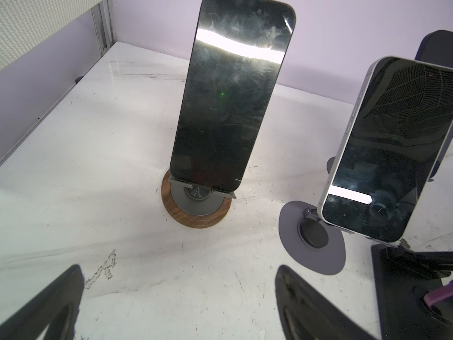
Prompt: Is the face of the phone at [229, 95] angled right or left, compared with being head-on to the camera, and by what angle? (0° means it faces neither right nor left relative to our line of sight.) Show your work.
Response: Normal (right, down, forward): (0.11, 0.37, -0.92)
Result: Right by 7°.

